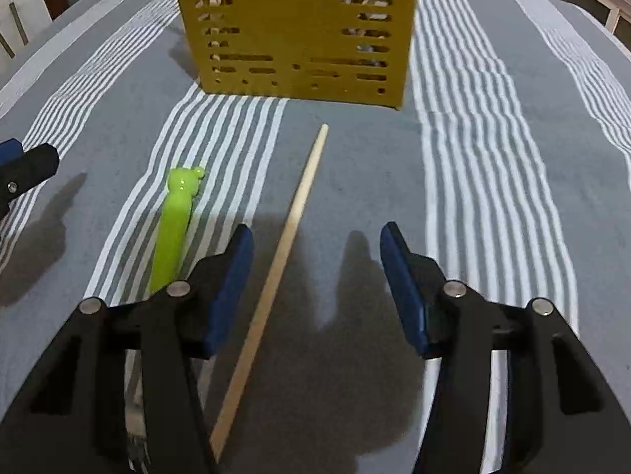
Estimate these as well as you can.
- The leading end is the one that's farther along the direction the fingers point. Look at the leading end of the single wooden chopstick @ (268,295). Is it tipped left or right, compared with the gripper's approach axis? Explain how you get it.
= Ends: upper (325,124); lower (212,460)
Axis, lower to upper (right, down, forward): [0.25, -0.89, 0.38]
Fingers: [-0.01, -0.52, 0.86]
Result: Right
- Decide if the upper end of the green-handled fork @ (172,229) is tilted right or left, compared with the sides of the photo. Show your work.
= Ends: upper (189,162); lower (160,296)
Result: Right
